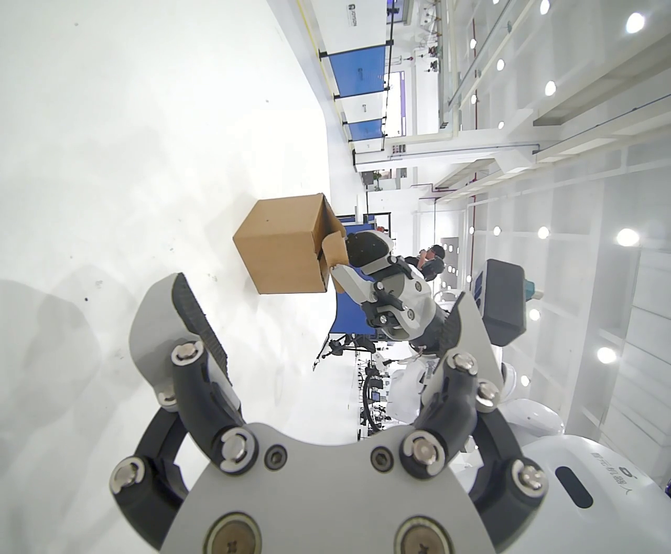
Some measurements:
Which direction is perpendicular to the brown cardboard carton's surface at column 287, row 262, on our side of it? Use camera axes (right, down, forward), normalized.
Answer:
[-0.11, 0.62, -0.77]
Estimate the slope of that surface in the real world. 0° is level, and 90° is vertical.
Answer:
90 degrees
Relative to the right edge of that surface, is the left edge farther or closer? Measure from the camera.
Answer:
farther
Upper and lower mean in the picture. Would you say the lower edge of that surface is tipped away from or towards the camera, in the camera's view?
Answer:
away
